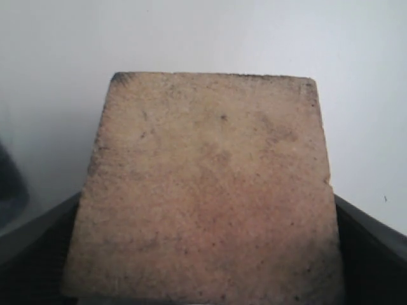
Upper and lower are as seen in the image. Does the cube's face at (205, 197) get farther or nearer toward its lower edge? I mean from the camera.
Nearer
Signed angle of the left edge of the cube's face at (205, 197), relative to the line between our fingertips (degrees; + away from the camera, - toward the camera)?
1
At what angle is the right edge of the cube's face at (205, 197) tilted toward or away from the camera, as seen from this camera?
Away by 1 deg
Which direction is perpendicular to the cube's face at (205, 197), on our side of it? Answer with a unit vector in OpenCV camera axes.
(0.01, -0.42, -0.91)
